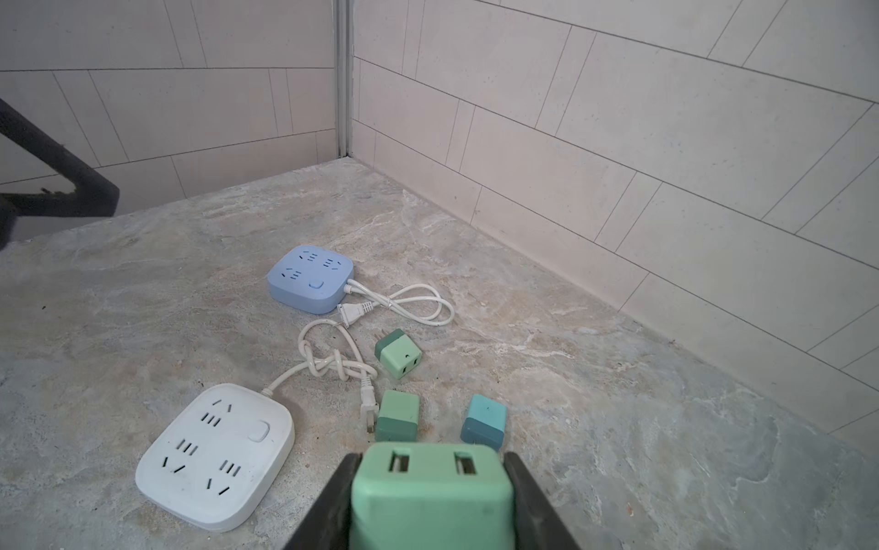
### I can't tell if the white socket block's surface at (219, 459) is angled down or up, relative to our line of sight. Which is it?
Up.

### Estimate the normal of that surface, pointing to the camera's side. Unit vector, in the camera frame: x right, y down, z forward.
(0.20, -0.75, -0.63)

